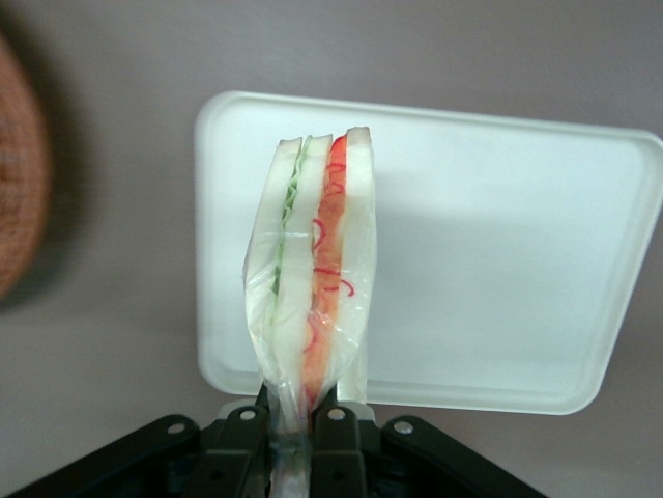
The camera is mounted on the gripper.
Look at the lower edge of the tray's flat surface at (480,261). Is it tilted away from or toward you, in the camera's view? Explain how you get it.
Normal (right, down, forward): (0.00, 0.28, -0.96)
Result: away from me
